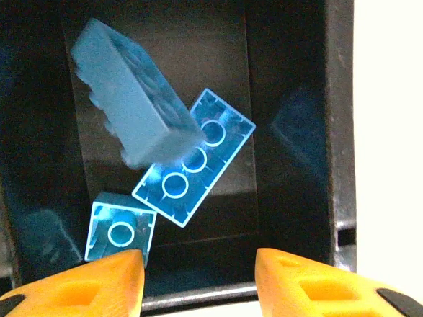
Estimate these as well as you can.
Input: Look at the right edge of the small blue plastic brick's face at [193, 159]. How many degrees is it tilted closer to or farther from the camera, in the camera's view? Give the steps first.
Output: Normal (right, down, forward): (0.09, 0.13, -0.99)
Result: farther by 1°
